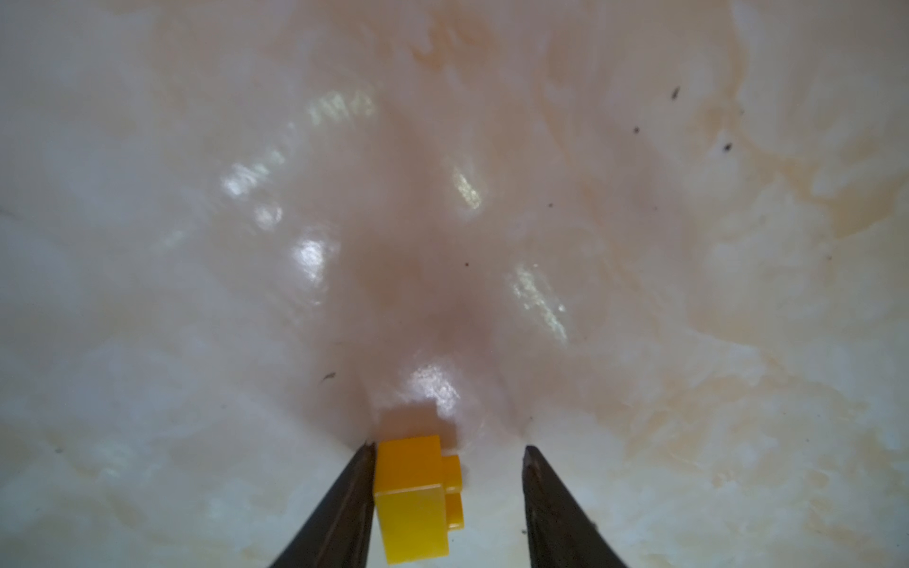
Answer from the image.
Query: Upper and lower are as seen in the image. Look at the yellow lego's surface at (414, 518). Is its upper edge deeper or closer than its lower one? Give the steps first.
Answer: Normal (right, down, forward): x=0.11, y=0.41, z=-0.91
Result: Closer
